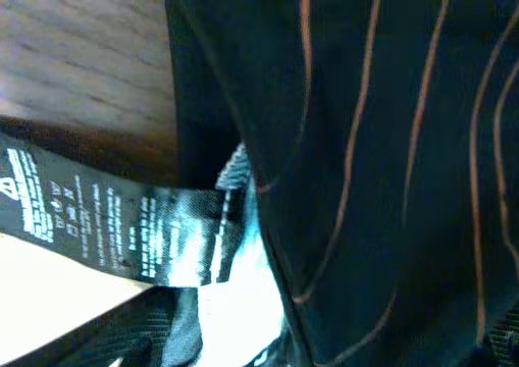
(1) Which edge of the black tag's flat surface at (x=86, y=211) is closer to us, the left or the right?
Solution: right
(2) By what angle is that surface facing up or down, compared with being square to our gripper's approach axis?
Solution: 2 deg down
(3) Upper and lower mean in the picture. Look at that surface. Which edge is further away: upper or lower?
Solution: lower
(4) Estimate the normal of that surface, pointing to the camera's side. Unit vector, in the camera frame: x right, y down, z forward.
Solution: x=-0.27, y=0.46, z=-0.85
